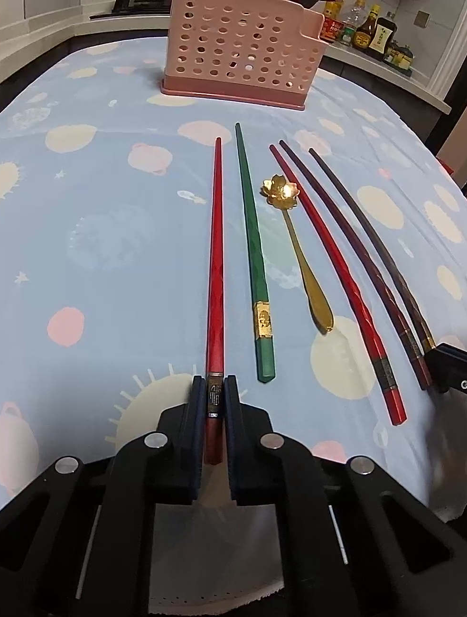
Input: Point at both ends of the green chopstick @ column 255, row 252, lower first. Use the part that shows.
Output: column 266, row 382 and column 237, row 123
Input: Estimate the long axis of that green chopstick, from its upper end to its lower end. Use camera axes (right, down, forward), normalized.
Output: x=0.04, y=0.88, z=-0.48
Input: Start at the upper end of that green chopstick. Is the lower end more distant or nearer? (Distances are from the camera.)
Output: Nearer
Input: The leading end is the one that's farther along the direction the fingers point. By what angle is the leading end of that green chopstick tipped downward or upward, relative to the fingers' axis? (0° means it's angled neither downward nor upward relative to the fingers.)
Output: Up by 46°
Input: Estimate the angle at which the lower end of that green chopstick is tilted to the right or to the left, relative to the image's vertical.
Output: Right by 7°
